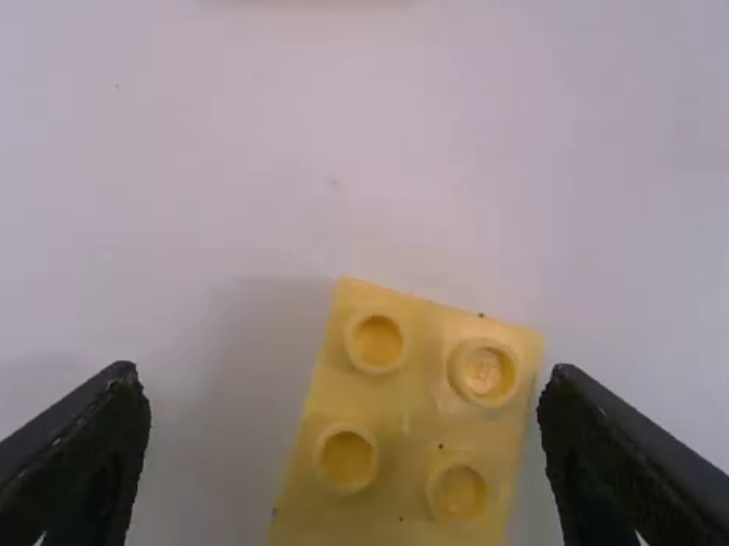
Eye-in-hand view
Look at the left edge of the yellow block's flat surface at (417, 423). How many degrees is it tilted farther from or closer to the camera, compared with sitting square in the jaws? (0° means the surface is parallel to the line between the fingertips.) 0 degrees
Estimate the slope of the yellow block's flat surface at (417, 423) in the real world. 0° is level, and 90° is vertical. 1 degree
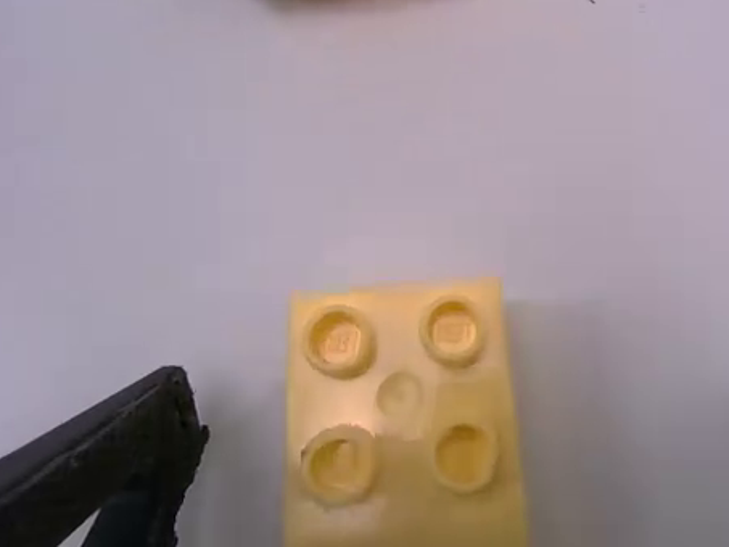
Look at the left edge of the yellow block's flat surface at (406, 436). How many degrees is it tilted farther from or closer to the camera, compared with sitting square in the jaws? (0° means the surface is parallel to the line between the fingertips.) 6 degrees closer
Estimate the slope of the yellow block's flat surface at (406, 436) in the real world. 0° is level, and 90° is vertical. 5 degrees
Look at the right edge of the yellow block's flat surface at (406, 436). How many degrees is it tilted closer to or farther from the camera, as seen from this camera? 1 degree closer
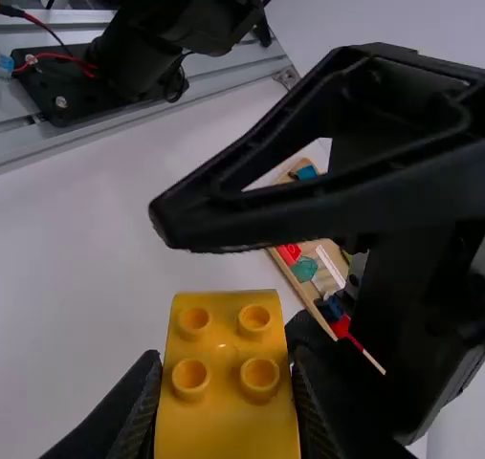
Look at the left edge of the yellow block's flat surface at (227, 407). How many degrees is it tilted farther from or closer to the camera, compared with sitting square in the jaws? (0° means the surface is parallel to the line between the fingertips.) 2 degrees closer
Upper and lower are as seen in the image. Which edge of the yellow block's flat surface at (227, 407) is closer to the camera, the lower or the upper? Lower
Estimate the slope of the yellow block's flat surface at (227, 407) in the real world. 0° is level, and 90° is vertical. 43 degrees
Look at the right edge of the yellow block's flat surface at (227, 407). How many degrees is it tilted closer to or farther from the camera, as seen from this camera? 1 degree farther
